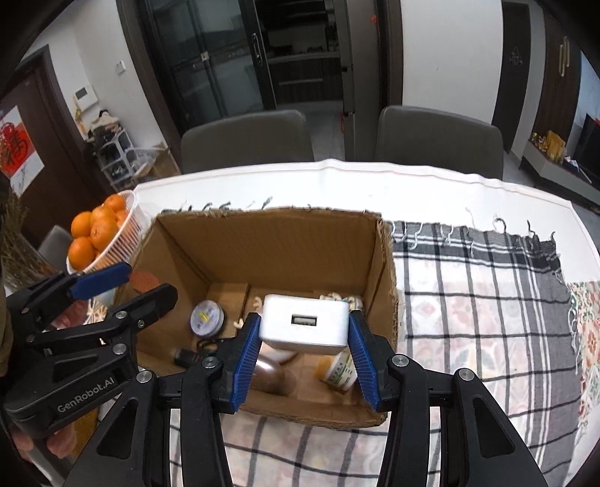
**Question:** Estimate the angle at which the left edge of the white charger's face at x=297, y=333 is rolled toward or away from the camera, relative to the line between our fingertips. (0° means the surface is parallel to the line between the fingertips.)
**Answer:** 0°

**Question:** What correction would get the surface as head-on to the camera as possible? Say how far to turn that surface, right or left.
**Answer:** turn it 2° right

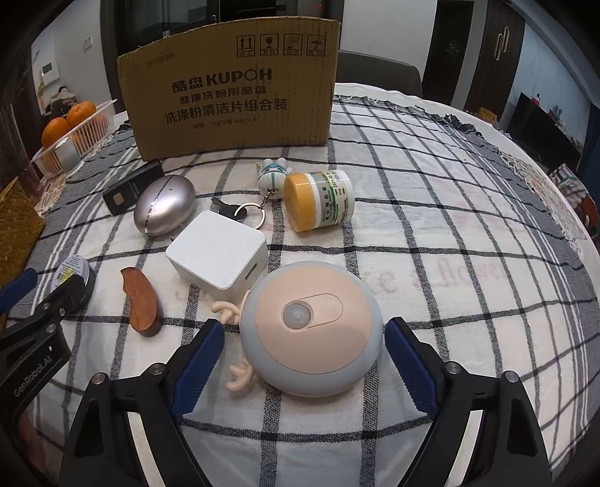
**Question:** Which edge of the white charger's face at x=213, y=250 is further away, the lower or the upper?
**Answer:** upper

